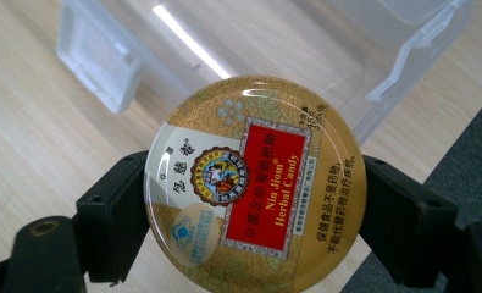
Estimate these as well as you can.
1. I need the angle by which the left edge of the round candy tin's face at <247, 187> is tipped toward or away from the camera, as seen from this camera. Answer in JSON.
{"direction": "toward", "degrees": 4}
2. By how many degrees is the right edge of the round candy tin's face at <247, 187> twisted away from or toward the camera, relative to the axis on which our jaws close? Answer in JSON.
{"direction": "toward", "degrees": 1}
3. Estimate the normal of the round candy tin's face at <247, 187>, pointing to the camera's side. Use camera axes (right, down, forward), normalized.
x=0.05, y=-0.06, z=-1.00
